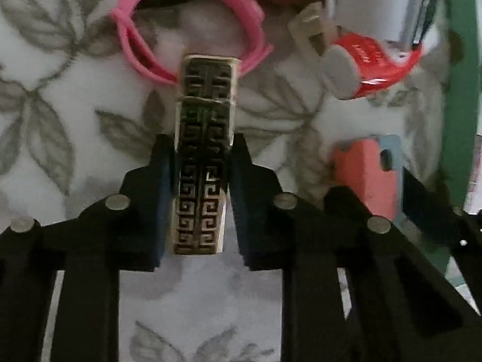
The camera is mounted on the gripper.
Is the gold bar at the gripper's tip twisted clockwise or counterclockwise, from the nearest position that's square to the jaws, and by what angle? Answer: Clockwise by 5°.
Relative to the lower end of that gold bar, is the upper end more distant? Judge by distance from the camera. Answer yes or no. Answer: No.
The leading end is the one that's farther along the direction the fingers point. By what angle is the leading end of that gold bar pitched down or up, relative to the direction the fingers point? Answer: Up by 74°.
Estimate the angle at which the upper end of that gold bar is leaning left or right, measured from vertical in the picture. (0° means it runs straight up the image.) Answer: Right by 5°.
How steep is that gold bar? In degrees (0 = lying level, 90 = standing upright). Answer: 11°.
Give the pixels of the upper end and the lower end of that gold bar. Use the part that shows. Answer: <211, 55> and <193, 255>
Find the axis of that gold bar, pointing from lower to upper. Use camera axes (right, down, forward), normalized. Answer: x=0.11, y=-0.93, z=-0.35
